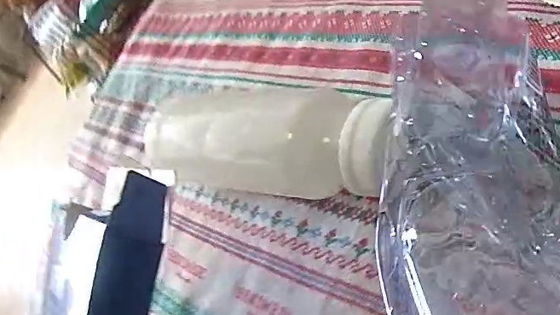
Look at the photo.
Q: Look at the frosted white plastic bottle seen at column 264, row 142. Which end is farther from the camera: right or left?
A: The left end.
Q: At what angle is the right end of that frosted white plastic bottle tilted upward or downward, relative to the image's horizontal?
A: 2 deg downward.
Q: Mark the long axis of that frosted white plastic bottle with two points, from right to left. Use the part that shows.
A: column 386, row 149 and column 144, row 141
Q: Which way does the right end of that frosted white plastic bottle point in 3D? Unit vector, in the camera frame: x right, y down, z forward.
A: [0.75, 0.06, -0.66]
